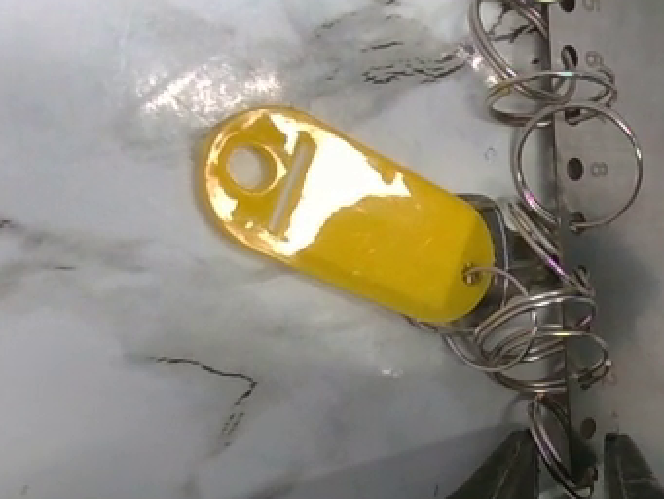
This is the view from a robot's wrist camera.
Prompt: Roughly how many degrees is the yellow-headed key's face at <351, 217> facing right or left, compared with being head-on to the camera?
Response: 21° right

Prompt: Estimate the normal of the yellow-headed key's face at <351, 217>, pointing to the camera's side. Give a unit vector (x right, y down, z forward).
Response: x=0.33, y=-0.02, z=-0.94

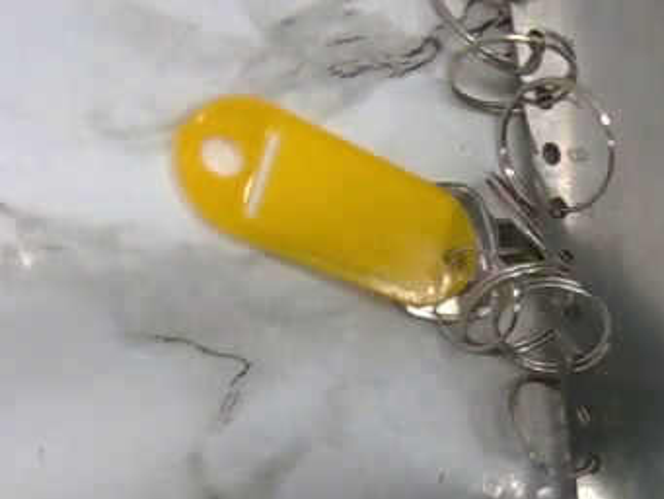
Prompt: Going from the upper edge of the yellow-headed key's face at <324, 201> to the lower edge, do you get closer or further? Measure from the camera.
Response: Closer

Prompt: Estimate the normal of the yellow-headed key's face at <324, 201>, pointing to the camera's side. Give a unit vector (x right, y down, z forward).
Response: x=0.19, y=-0.17, z=-0.97

